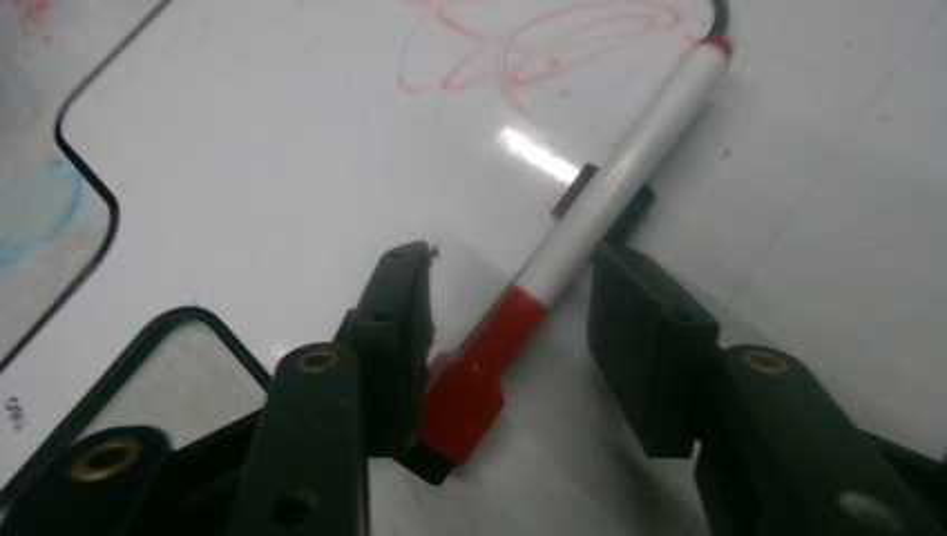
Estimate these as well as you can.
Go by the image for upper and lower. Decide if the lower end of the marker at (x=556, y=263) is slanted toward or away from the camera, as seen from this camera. Toward.
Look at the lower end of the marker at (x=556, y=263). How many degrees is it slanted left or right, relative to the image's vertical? 37° left.
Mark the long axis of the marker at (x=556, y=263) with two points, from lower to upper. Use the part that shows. (x=405, y=464) and (x=725, y=37)
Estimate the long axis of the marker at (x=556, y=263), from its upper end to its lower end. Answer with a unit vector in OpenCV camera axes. x=-0.61, y=0.78, z=-0.13
